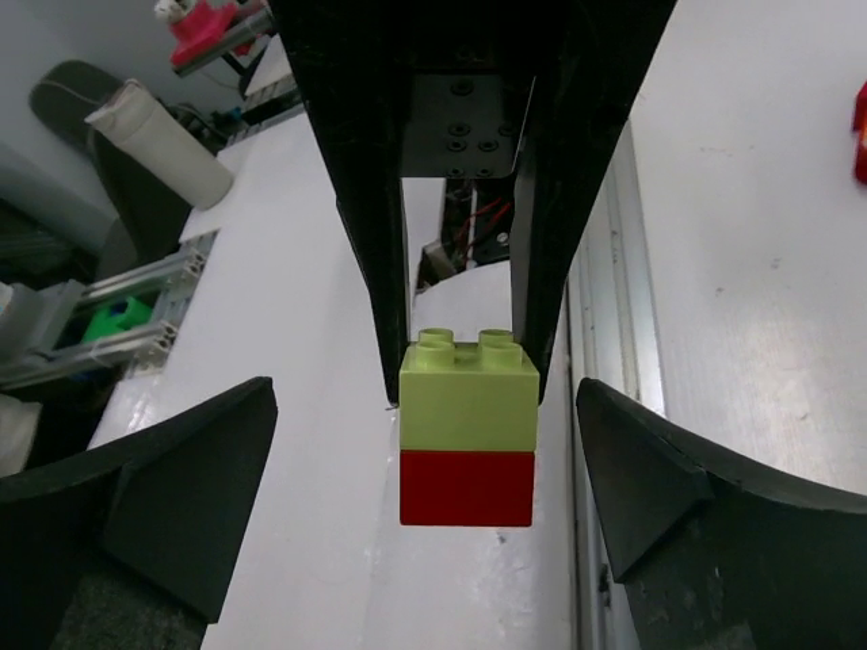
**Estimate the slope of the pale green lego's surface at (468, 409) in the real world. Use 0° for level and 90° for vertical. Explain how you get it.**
Normal (right, down, forward): x=-0.02, y=0.14, z=-0.99
Up: x=-0.47, y=-0.50, z=-0.73
Result: 49 degrees

